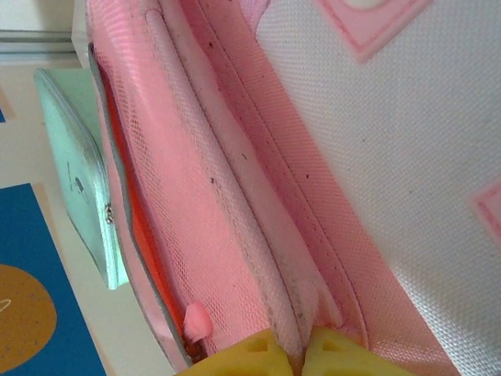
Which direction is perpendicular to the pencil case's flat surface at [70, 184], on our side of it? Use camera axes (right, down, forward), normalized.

(-0.81, 0.26, -0.53)

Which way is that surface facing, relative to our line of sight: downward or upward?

down

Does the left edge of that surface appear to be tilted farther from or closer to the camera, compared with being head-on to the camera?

farther

